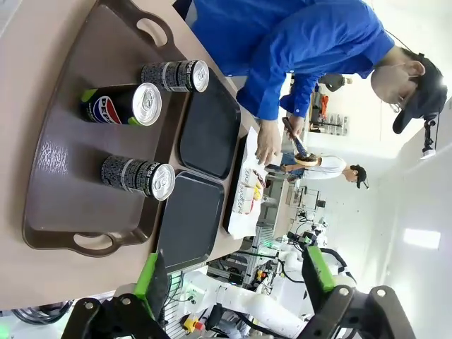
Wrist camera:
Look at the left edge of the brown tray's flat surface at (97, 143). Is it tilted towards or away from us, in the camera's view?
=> Towards
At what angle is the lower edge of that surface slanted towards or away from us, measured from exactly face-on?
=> Away by 6°
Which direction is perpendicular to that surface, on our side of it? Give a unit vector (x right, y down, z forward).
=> x=0.91, y=0.15, z=-0.38
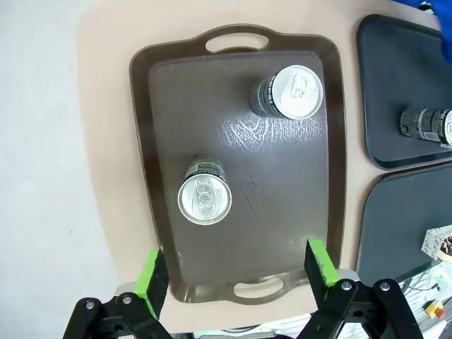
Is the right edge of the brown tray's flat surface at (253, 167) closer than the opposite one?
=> No
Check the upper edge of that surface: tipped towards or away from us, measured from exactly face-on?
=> Towards
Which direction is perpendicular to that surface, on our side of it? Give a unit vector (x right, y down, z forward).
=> x=0.09, y=0.23, z=-0.97
